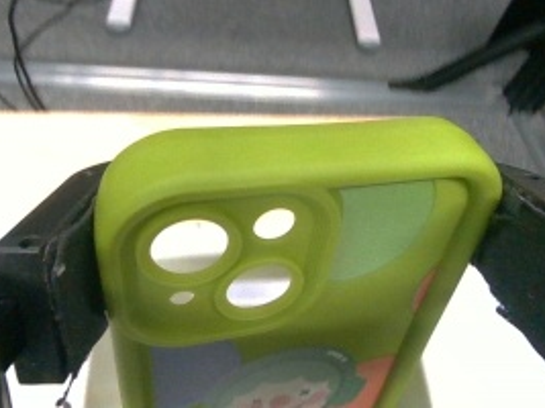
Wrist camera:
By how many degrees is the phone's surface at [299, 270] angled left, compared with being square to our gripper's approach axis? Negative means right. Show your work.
Normal (right, down, forward): (0.25, 0.56, -0.79)
Fingers: (-0.04, -0.40, 0.92)
Result: -12
